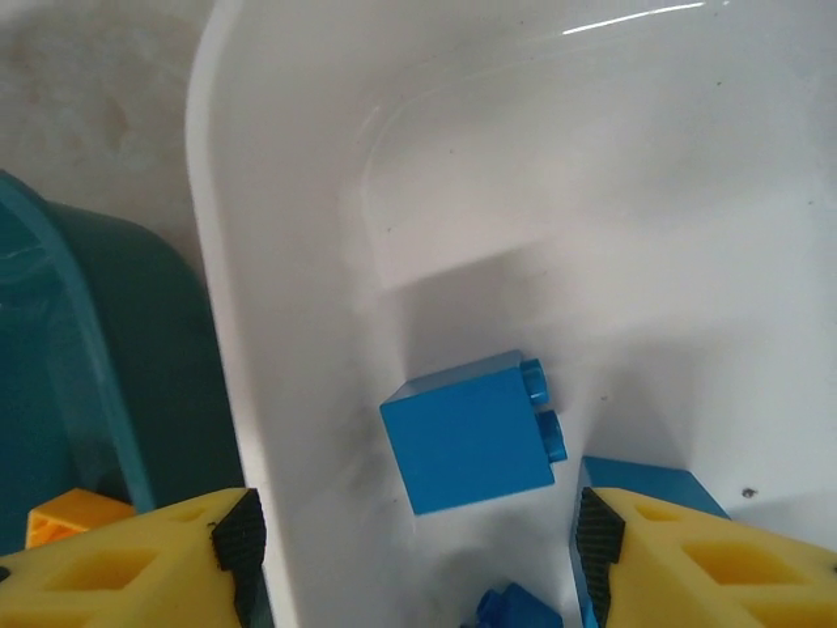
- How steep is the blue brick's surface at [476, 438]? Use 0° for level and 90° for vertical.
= 2 deg
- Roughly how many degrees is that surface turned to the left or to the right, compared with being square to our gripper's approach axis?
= 11 deg left
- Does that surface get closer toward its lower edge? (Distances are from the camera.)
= No
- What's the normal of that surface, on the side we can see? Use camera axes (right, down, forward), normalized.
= (-0.18, 0.08, -0.98)
